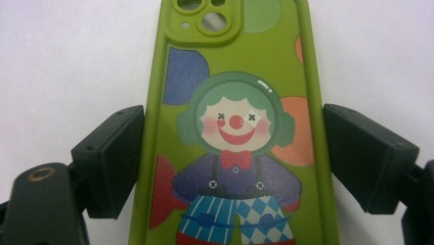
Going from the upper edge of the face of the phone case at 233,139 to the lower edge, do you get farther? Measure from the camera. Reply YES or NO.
NO
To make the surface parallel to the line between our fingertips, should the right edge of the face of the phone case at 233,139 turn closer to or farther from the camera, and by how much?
Turn it 2 degrees farther from the camera
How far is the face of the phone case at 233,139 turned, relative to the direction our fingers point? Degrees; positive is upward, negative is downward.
36
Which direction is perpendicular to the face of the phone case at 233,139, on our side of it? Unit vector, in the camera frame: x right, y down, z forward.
x=-0.03, y=-0.31, z=-0.95
